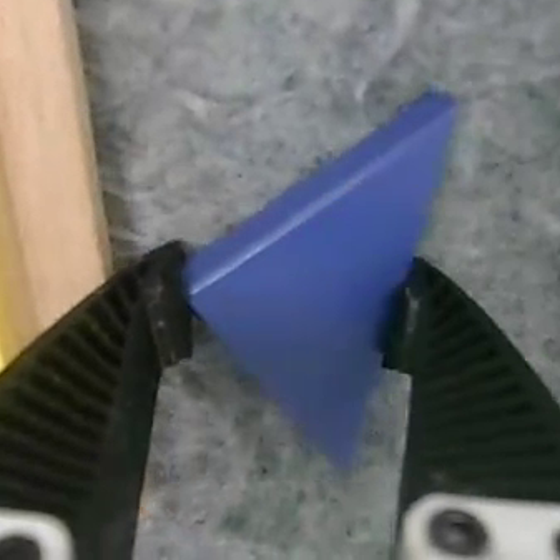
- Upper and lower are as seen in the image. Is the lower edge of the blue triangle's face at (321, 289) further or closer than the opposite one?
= Further
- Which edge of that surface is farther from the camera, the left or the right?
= The right edge
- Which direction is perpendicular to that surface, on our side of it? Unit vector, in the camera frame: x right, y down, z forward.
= x=0.13, y=0.56, z=-0.82
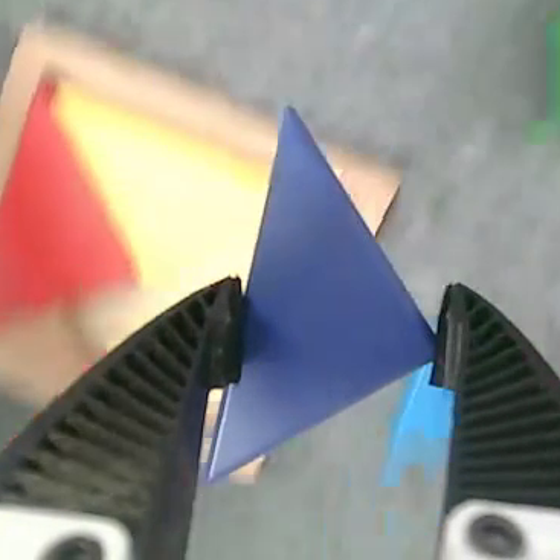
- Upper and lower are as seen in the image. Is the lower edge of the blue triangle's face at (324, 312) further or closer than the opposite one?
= Further
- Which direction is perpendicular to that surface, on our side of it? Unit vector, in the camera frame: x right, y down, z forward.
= x=-0.15, y=0.15, z=-0.98
